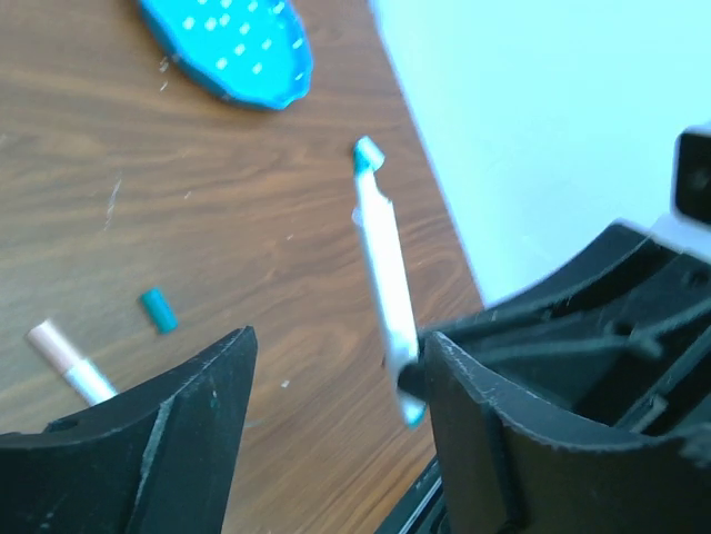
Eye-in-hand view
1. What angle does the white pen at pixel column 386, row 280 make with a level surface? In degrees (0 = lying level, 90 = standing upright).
22°
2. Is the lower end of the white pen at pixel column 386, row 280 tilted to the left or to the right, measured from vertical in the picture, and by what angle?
right by 10°
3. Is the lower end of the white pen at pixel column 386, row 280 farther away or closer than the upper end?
farther away
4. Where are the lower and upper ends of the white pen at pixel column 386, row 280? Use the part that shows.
column 411, row 426 and column 361, row 137
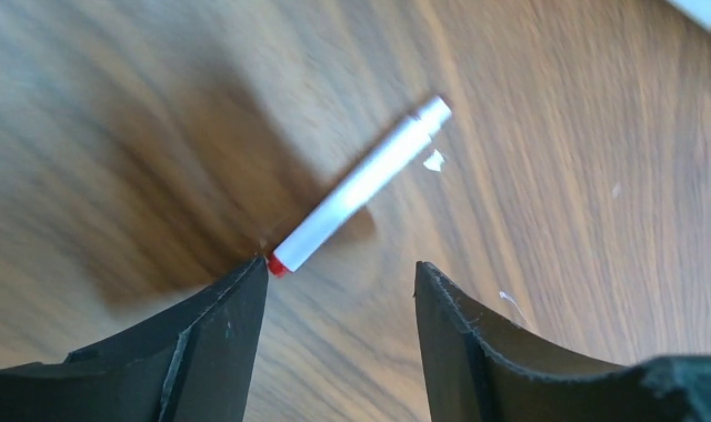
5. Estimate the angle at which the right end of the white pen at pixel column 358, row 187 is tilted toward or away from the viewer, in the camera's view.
away by 7°
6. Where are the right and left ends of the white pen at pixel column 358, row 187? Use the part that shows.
column 445, row 102 and column 272, row 272
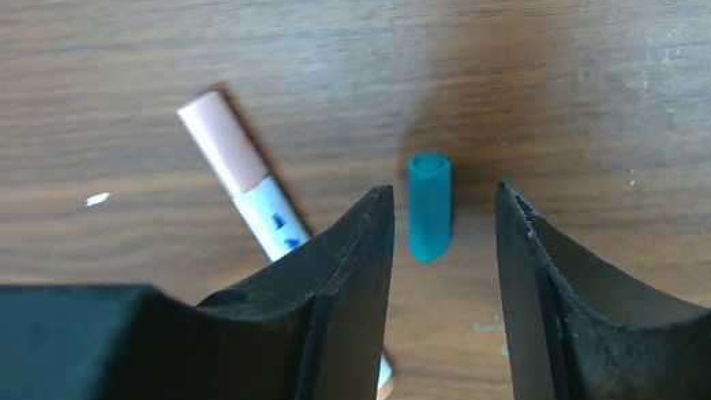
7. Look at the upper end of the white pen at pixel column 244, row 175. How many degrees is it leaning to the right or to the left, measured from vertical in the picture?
left by 33°
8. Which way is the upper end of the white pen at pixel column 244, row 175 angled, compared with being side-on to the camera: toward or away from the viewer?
toward
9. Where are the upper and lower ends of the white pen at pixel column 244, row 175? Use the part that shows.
column 195, row 97 and column 292, row 250
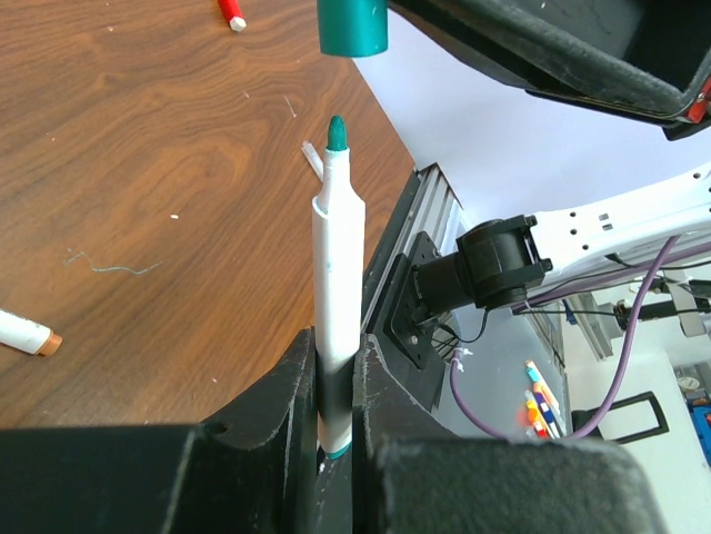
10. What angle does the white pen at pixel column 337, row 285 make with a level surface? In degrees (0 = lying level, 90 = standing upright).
34°
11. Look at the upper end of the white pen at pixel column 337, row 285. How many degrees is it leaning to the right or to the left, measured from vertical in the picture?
right by 1°
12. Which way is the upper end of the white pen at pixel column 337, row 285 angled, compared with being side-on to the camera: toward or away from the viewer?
toward
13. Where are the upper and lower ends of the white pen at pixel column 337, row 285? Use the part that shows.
column 340, row 117 and column 335, row 458
